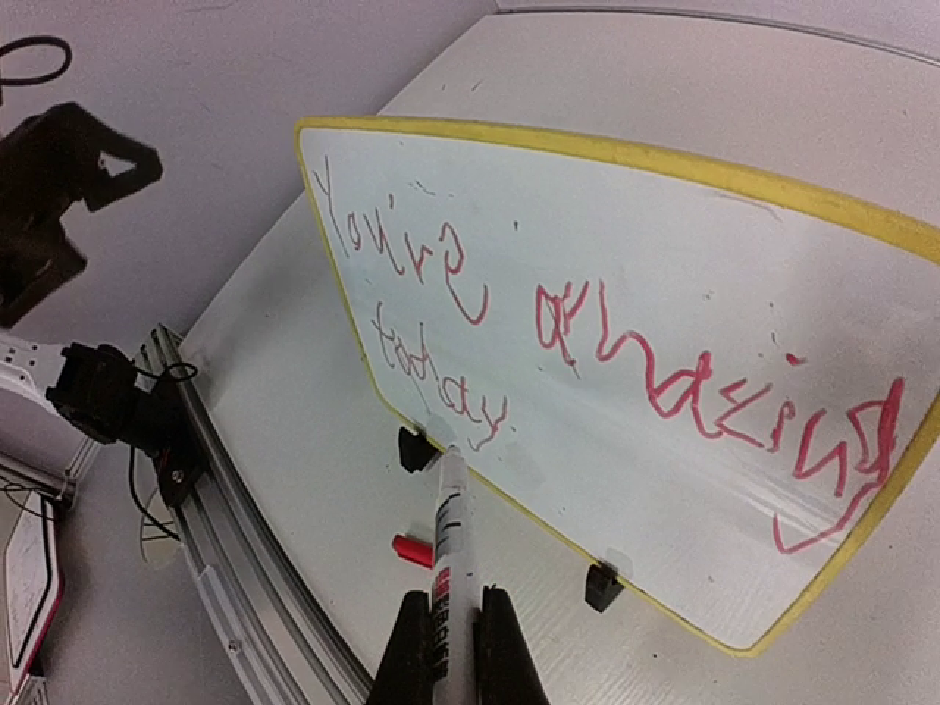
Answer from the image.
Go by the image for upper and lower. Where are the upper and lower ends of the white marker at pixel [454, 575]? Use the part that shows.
[456, 447] and [452, 704]
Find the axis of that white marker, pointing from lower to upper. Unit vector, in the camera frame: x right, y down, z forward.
[-0.02, -0.25, 0.97]
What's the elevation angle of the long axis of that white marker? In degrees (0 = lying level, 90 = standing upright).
38°.
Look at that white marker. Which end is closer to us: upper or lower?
Lower.
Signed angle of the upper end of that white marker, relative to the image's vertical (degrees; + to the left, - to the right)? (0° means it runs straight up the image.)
-1
